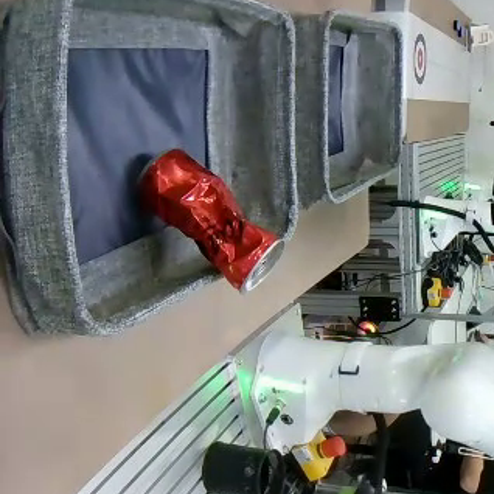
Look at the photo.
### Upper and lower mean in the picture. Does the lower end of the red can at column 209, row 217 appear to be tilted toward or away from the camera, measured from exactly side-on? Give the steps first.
Ends: lower column 267, row 274; upper column 153, row 159
Axis, upper to lower (right, down, forward): [0.70, 0.67, -0.26]
Result: toward the camera

